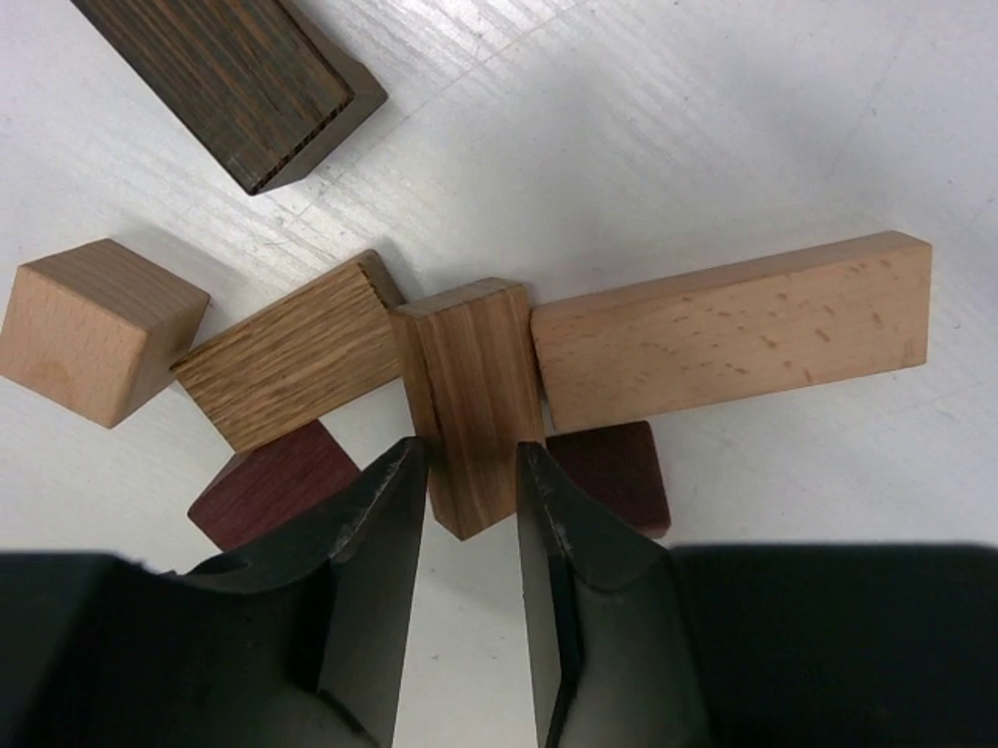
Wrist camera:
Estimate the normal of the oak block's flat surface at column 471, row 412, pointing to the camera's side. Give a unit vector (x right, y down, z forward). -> (0.44, 0.30, -0.85)
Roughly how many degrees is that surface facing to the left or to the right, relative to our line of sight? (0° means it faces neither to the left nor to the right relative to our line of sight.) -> Right by 25°
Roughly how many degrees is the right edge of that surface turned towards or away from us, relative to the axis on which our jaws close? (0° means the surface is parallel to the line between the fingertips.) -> Away by 26°
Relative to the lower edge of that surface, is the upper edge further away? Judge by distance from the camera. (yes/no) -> No
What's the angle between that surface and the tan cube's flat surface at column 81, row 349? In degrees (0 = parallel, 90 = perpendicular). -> 28°
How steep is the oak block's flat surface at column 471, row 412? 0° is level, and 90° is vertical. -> 29°
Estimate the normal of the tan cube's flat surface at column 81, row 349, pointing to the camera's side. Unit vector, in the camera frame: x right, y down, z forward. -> (-0.03, 0.39, -0.92)
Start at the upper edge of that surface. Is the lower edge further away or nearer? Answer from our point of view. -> Further away
